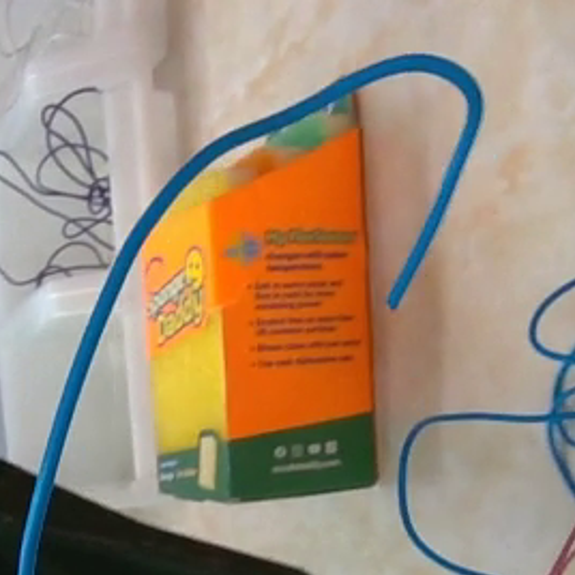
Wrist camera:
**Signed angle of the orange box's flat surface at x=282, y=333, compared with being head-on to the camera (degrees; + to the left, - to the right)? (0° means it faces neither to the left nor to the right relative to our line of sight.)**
-30

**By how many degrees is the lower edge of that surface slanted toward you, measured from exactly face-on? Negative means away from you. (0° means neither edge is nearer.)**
7

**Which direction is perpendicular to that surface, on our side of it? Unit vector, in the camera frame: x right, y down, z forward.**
(0.50, -0.16, -0.85)

